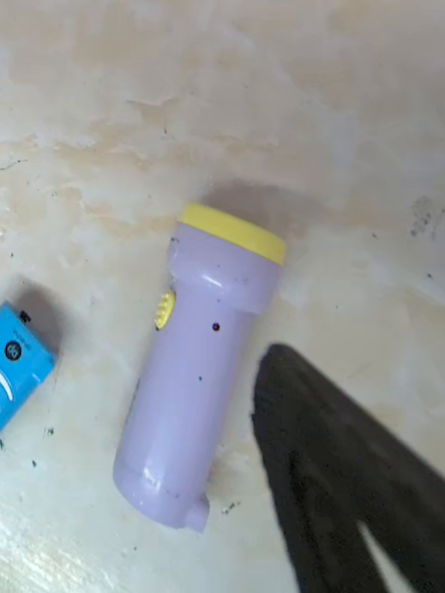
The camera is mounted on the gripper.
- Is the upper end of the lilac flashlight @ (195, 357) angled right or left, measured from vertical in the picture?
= Right.
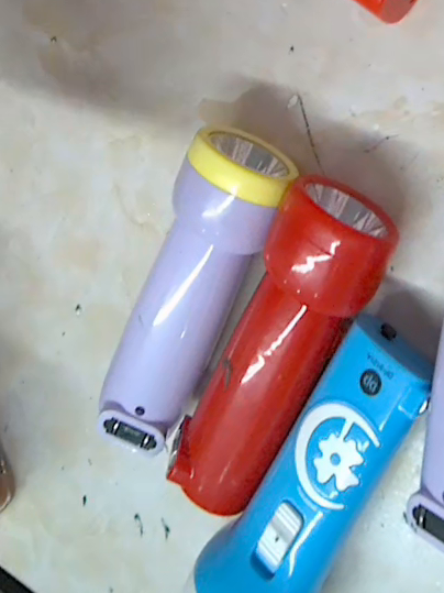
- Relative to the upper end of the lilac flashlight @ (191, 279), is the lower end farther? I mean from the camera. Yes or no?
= Yes.
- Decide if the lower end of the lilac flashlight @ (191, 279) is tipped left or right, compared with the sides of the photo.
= Left.
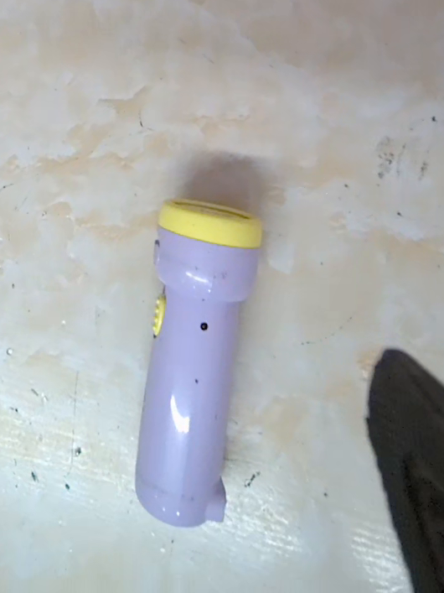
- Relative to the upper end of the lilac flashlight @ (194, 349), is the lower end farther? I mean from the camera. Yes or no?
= Yes.
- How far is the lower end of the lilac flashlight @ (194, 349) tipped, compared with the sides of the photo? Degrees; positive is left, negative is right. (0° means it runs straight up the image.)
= 6
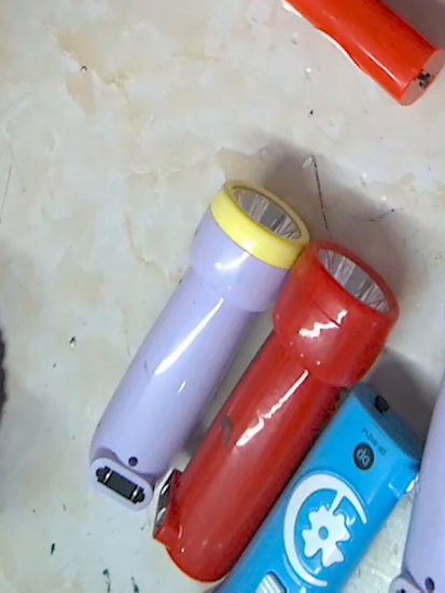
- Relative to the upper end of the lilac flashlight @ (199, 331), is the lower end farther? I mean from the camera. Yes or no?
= Yes.
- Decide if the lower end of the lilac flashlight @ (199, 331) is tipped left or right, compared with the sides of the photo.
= Left.
